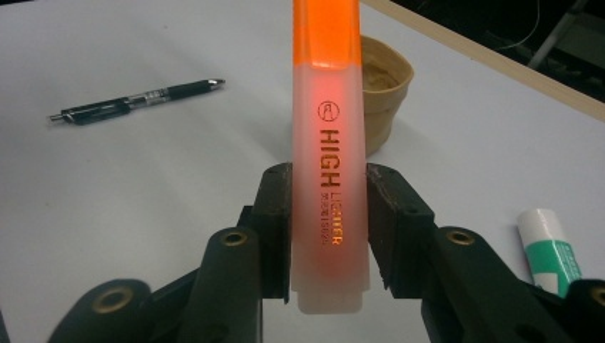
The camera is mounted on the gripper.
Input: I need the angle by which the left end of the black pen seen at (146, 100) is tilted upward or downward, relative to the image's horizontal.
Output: 14° down
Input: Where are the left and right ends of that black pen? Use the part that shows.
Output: (51, 123) and (224, 81)
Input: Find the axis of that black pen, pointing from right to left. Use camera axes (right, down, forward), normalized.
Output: x=-0.85, y=0.34, z=-0.41
